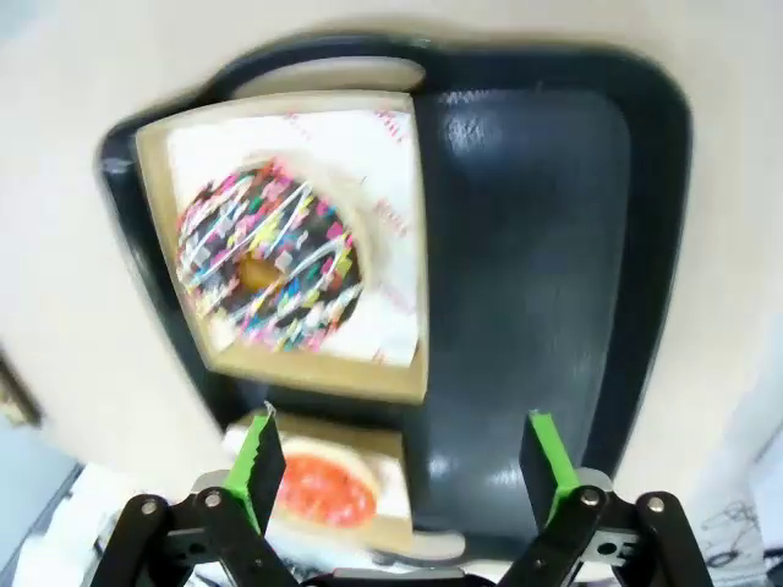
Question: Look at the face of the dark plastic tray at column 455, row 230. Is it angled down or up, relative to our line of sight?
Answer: Down

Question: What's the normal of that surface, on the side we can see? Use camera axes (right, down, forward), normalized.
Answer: (-0.22, 0.56, -0.80)

